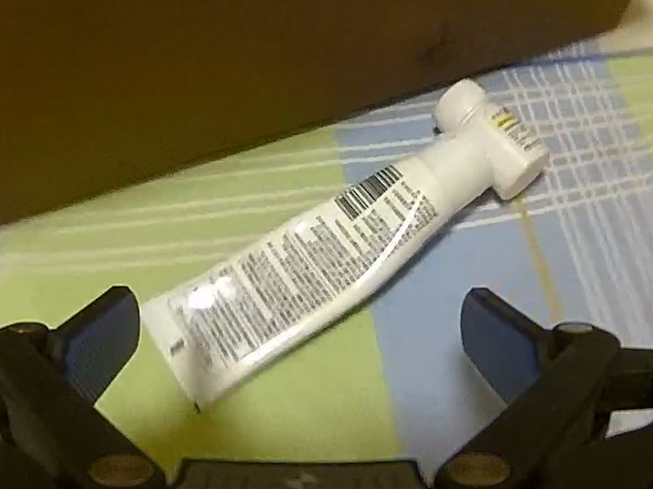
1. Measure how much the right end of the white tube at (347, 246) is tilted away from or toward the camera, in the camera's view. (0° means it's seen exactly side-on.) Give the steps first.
Ends: right (522, 116); left (166, 368)
Axis, left to right (right, down, forward): (0.82, -0.57, 0.08)
Result: Away by 7°.
